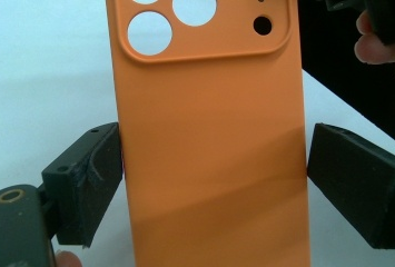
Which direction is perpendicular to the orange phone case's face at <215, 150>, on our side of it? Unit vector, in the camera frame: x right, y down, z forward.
(0.06, -0.03, -1.00)

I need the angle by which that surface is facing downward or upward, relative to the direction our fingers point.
Up by 21°.

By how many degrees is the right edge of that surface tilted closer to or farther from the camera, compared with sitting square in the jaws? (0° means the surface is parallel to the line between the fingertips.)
Farther by 2°.

